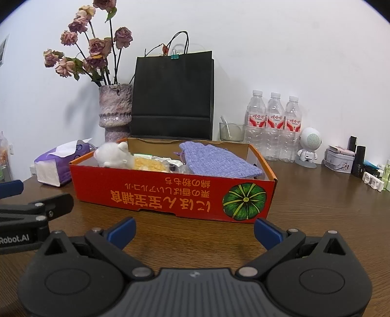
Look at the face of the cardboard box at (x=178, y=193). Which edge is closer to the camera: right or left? right
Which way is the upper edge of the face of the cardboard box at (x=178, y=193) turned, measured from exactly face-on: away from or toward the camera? toward
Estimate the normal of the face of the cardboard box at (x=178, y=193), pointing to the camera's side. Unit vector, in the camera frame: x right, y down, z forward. x=-0.13, y=0.33, z=-0.94
